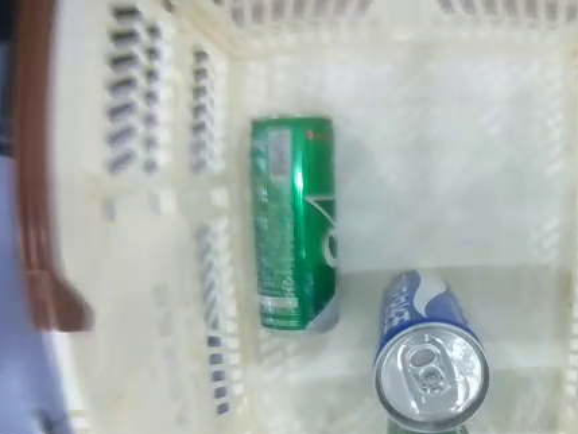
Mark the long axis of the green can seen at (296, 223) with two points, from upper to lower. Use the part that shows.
(295, 116) and (300, 330)
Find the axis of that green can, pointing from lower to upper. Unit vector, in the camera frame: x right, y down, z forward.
[-0.03, -1.00, -0.07]
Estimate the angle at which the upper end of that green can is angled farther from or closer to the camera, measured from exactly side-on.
Closer to the camera by 5 deg.
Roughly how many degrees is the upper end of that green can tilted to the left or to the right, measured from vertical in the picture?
To the left by 1 deg.
